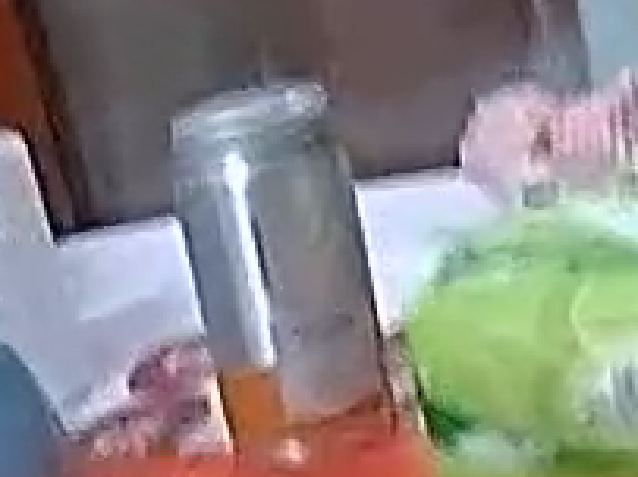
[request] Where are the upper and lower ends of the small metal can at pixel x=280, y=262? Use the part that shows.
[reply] x=247, y=88 and x=314, y=437
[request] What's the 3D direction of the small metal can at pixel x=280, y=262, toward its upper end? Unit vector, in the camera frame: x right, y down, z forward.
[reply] (-0.20, -0.97, -0.14)
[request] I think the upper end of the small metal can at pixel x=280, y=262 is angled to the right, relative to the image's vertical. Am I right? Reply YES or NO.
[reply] NO
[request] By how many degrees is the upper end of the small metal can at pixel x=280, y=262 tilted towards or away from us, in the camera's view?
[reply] 9° towards us
